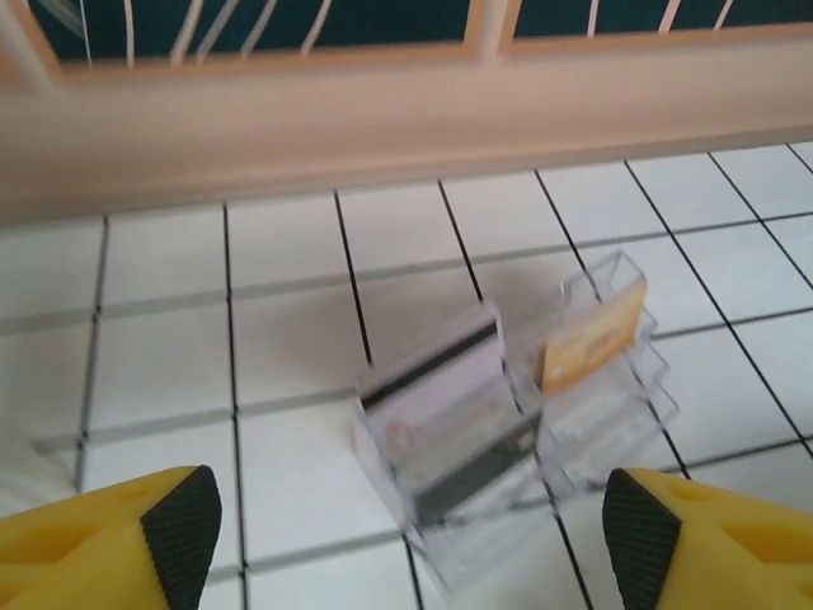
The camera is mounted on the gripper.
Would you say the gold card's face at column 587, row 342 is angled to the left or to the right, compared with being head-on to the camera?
right
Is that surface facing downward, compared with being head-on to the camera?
yes
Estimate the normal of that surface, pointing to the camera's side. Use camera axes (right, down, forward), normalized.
(0.54, 0.50, -0.68)
